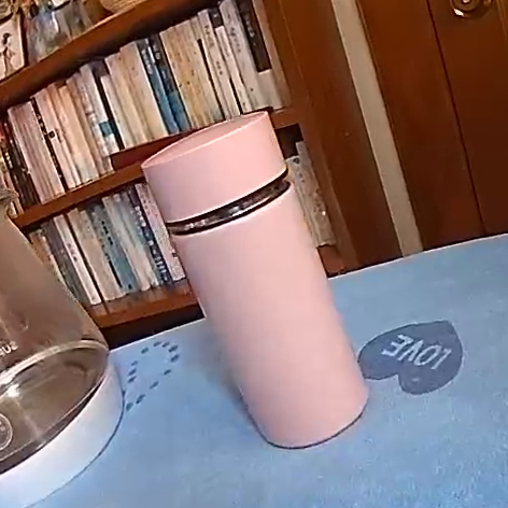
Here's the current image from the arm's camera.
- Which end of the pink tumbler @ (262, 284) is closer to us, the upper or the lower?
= upper
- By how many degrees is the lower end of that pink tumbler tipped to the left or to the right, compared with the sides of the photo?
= right by 23 deg
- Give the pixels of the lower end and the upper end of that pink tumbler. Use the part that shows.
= (330, 437) and (200, 129)
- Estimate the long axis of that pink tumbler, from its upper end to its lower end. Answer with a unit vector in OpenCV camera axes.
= [0.37, 0.88, 0.30]
